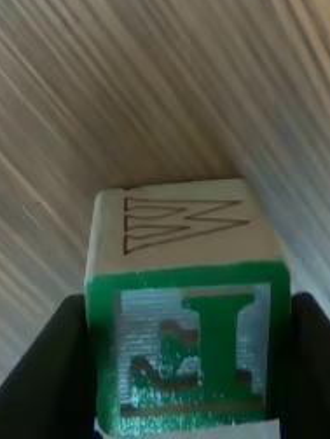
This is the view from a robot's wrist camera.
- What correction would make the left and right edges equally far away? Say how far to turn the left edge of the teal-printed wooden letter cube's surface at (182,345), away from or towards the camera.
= Turn it away from the camera by 5°.
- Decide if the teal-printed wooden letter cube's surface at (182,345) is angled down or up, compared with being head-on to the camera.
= Down.
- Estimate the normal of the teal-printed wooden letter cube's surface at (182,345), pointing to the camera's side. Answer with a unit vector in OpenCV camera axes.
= x=0.04, y=0.37, z=-0.93
